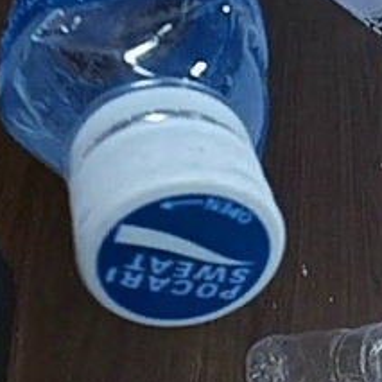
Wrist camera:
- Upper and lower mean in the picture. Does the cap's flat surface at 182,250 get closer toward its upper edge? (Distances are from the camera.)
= Yes
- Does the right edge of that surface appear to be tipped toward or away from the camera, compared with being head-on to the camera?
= Away
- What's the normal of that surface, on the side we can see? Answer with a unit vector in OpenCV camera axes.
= (0.13, 0.61, -0.78)
